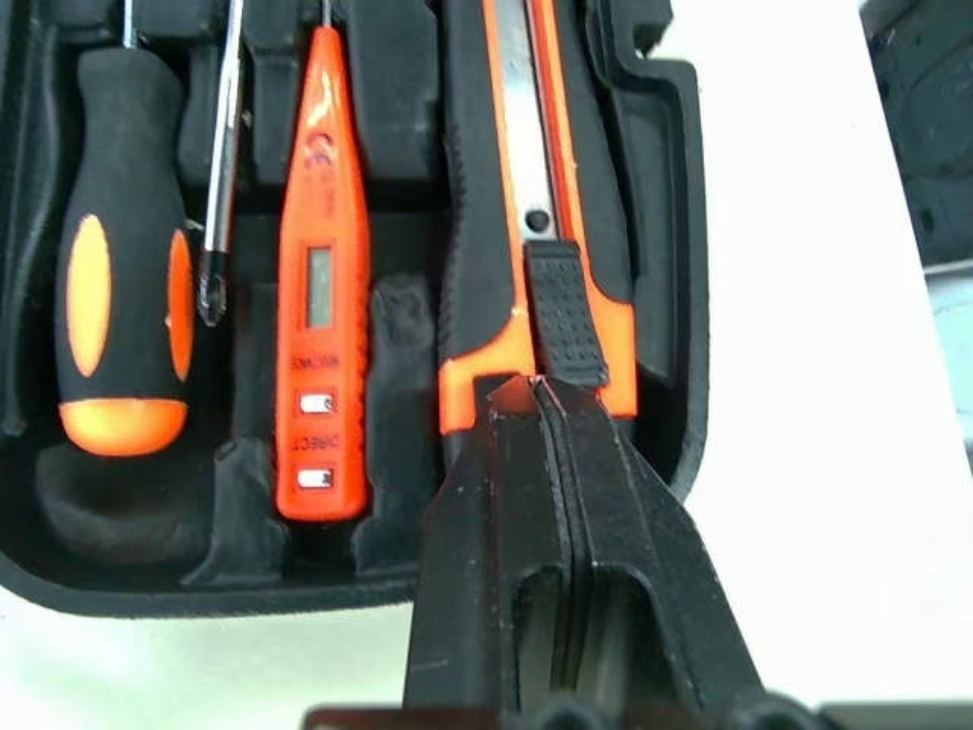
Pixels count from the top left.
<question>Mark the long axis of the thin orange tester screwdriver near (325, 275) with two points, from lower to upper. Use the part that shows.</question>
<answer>(322, 521) and (330, 1)</answer>
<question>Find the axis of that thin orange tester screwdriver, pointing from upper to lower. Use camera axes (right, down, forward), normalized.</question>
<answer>x=0.04, y=0.98, z=-0.20</answer>
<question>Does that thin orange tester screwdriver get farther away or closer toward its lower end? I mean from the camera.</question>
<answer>closer</answer>
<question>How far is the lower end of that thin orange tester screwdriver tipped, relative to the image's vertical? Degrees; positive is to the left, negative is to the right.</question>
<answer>1</answer>
